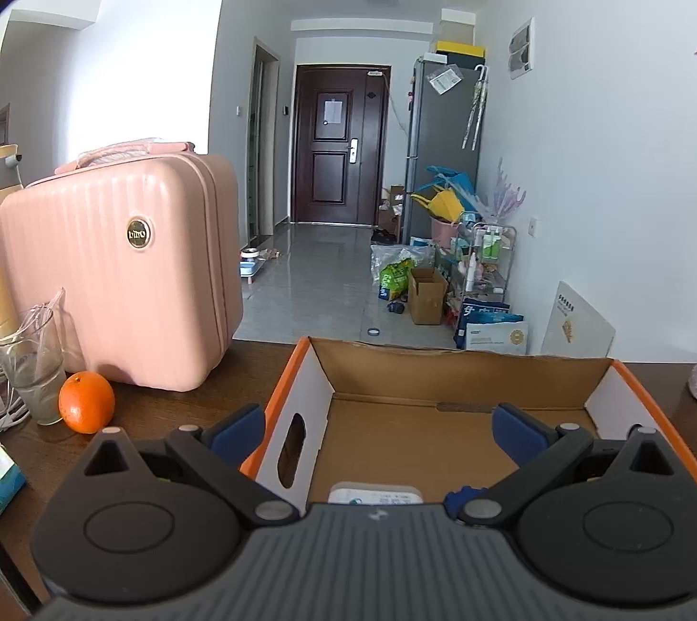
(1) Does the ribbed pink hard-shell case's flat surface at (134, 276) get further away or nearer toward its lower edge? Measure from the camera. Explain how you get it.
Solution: Normal (right, down, forward): [-0.02, 0.45, -0.89]
Result: further away
